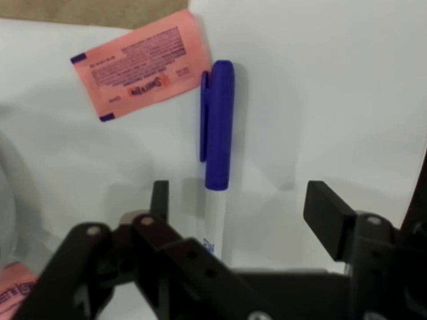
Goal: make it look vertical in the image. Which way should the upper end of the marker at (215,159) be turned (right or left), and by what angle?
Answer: turn it 1 degree left
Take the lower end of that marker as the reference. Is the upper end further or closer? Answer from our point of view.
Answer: closer
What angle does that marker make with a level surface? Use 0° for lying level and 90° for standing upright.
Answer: 2 degrees
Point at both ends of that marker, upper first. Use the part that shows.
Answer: (217,60) and (213,257)
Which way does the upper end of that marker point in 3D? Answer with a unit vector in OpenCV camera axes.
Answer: x=0.02, y=-0.94, z=-0.35
